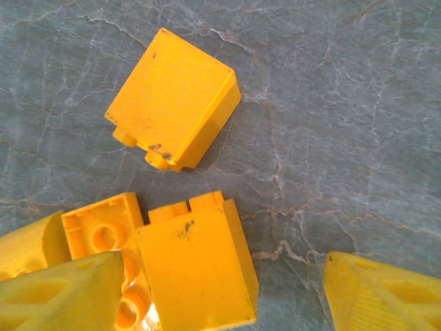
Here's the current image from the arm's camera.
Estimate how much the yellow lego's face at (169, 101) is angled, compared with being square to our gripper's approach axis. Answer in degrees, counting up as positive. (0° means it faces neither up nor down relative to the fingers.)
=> 29
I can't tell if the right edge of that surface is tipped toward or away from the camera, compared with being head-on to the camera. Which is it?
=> toward the camera
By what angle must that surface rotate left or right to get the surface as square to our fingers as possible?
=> turn it right by 10°
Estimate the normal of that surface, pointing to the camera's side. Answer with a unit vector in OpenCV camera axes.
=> (-0.17, -0.05, -0.98)
